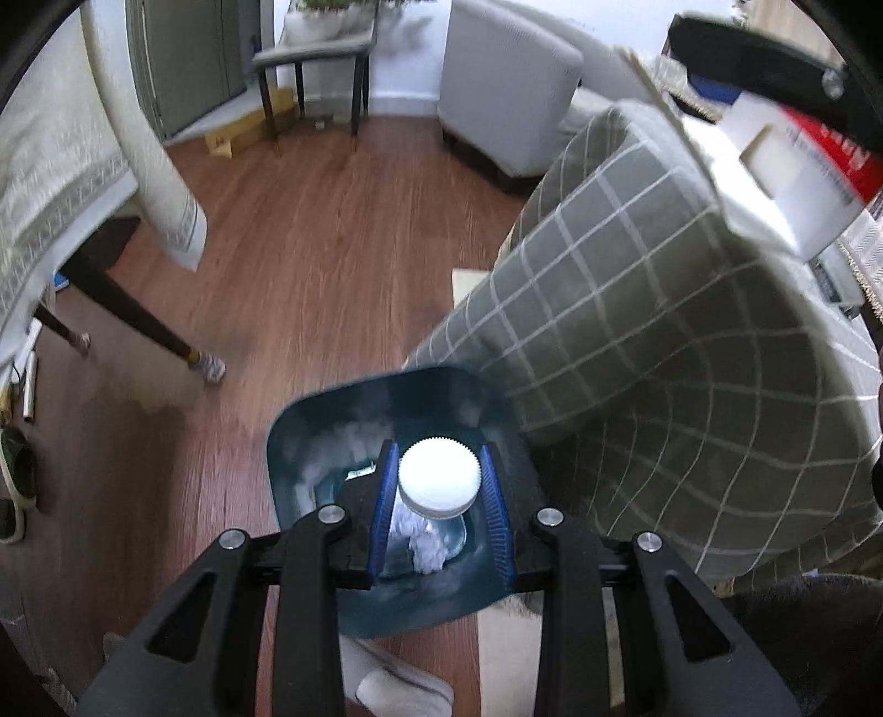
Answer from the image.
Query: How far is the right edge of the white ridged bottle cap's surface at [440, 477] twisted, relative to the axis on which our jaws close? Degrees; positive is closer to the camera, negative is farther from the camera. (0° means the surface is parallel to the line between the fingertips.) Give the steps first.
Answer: Normal (right, down, forward): x=-0.02, y=-0.43, z=-0.90
Line between the fingertips: x=1.00, y=0.01, z=0.02
Result: 3
